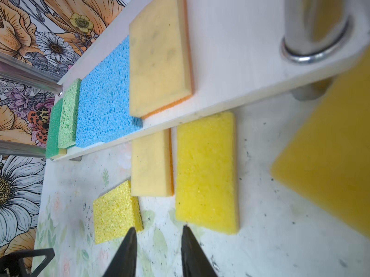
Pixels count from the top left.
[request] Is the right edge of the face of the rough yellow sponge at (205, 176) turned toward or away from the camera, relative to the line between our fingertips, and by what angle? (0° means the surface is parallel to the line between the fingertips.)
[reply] toward by 41 degrees
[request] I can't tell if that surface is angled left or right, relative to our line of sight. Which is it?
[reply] left
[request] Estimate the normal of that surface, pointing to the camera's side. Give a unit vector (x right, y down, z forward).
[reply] x=-0.52, y=-0.17, z=-0.84
